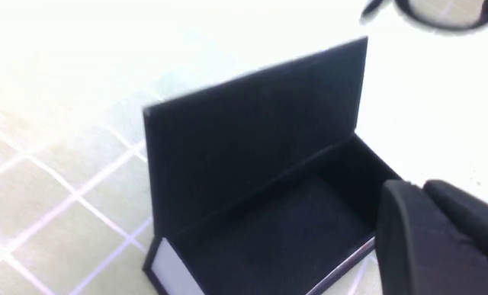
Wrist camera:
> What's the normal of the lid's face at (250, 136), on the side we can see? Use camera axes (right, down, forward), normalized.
x=0.67, y=0.45, z=-0.59
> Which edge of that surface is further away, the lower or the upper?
lower
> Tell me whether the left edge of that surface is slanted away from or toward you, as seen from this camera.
toward
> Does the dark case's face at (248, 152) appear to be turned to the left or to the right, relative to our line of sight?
right
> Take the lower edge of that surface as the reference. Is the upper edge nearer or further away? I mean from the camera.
nearer
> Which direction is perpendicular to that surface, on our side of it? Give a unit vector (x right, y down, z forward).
x=0.67, y=0.45, z=-0.58
